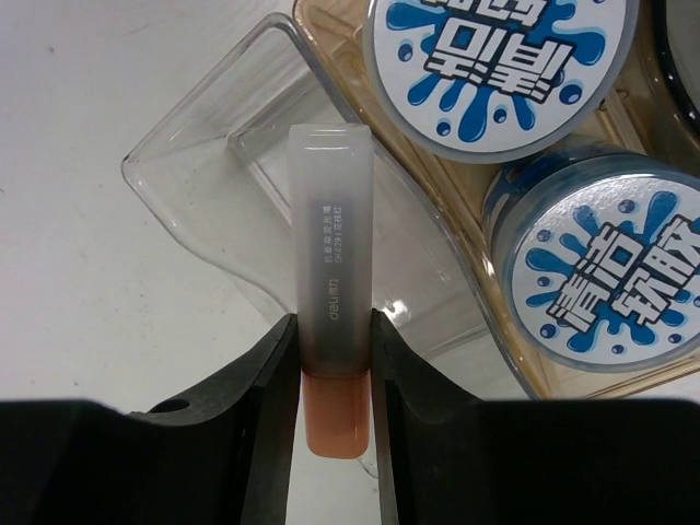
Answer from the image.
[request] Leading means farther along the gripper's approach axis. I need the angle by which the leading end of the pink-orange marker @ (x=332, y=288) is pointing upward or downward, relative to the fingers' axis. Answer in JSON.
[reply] {"direction": "up", "degrees": 62}
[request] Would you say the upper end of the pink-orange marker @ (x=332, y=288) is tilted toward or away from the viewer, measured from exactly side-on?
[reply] Toward
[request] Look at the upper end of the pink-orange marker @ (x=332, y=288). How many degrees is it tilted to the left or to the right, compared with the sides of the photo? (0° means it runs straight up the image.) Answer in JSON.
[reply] {"direction": "left", "degrees": 1}
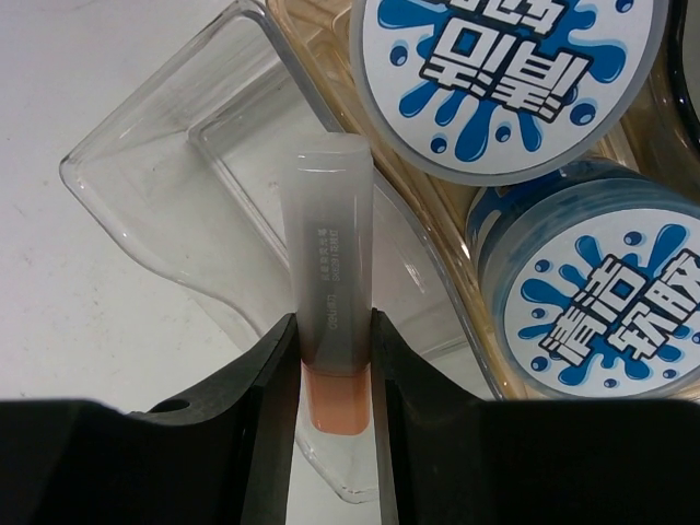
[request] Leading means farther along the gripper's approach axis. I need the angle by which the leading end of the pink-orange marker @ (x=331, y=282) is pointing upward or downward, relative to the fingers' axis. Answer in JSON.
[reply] {"direction": "up", "degrees": 73}
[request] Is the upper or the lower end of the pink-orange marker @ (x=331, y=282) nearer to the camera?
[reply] Upper
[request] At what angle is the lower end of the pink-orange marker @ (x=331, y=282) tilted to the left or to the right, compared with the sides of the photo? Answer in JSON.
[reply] {"direction": "right", "degrees": 2}
